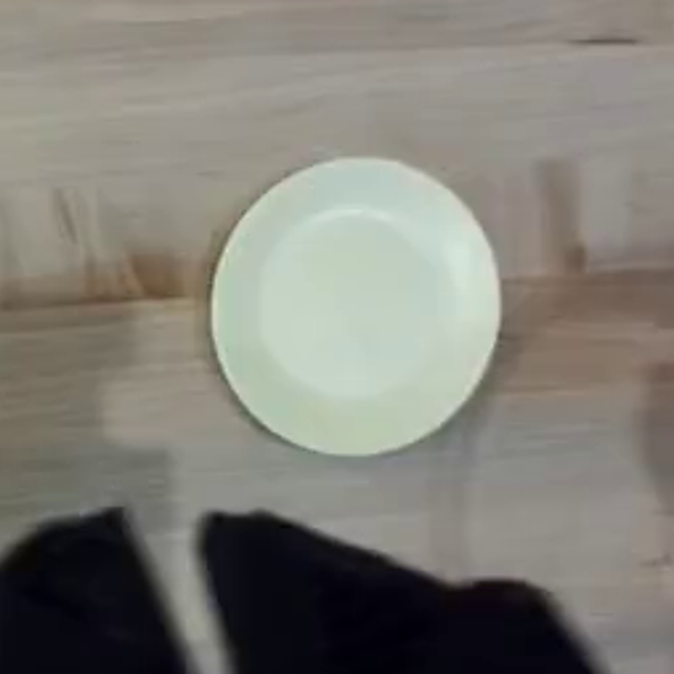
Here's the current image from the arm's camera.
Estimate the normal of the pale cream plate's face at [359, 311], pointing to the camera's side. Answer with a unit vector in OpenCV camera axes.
x=0.41, y=-0.04, z=-0.91
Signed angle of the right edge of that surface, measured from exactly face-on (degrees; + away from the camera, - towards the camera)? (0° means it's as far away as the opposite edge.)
25
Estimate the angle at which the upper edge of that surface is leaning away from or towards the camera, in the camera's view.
4 deg away from the camera
